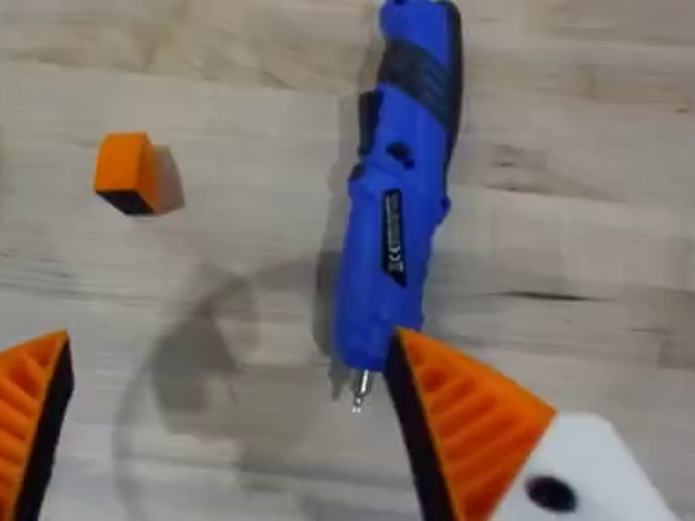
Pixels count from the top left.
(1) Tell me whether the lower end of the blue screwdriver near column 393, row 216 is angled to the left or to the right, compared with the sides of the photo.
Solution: left
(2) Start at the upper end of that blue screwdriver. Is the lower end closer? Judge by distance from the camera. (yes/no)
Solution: yes
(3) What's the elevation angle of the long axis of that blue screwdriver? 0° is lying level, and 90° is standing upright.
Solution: 3°
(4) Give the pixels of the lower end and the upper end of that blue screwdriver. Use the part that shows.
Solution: column 354, row 409 and column 436, row 0
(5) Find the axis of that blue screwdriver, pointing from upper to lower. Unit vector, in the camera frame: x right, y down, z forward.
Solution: x=-0.19, y=0.97, z=-0.15
